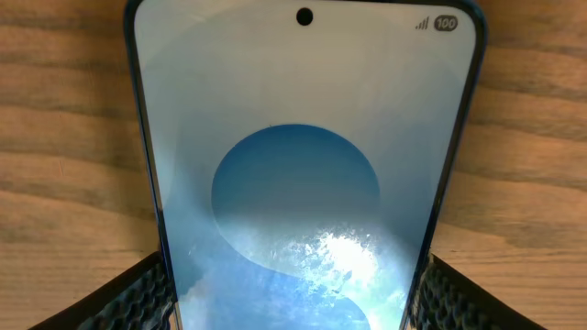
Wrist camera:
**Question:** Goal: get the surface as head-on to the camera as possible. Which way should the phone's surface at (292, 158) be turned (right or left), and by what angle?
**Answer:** Turn it right by 1°.

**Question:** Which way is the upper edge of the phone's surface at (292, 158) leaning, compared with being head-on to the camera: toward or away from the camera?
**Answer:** Toward the camera.

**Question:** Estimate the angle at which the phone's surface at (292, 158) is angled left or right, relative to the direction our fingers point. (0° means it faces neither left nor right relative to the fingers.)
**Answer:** 0°.

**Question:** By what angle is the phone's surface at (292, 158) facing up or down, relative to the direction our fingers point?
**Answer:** Up by 4°.

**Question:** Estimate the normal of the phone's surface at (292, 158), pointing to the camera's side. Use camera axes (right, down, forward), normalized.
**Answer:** (-0.02, 0.37, -0.93)

